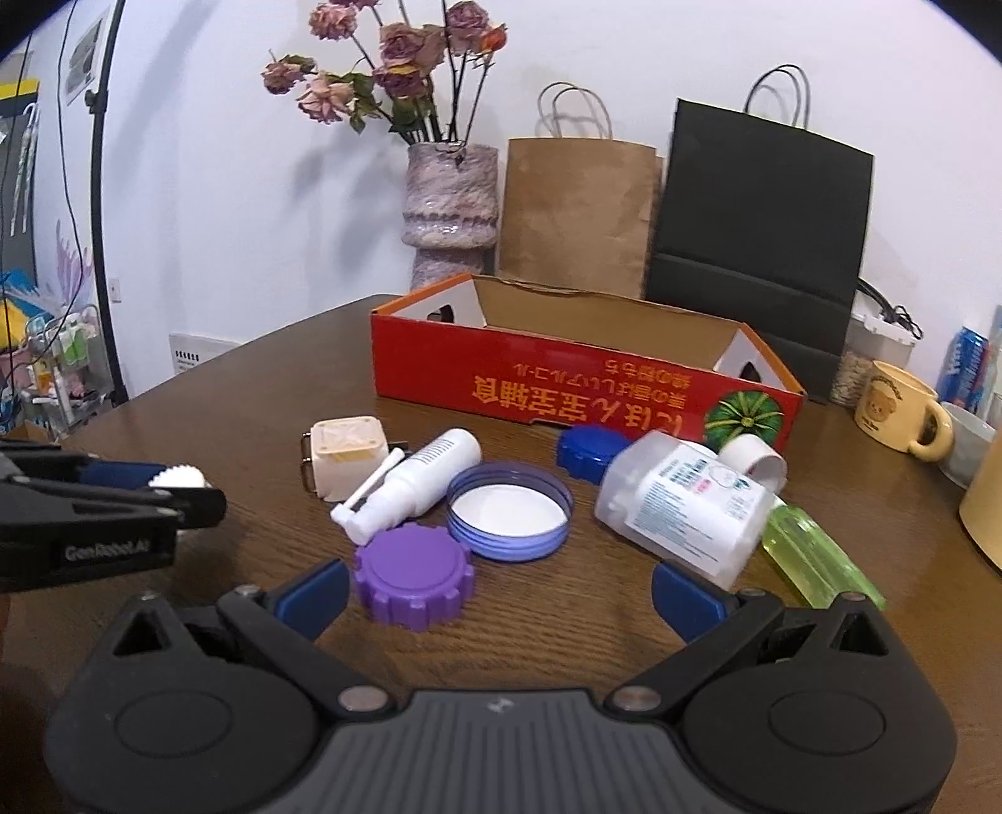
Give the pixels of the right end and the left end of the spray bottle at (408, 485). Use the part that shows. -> (476, 438) and (342, 533)
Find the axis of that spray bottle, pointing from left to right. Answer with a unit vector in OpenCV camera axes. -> [0.60, -0.40, 0.69]
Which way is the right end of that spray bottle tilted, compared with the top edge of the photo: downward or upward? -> Upward.
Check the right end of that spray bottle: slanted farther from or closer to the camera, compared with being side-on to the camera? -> Farther from the camera.
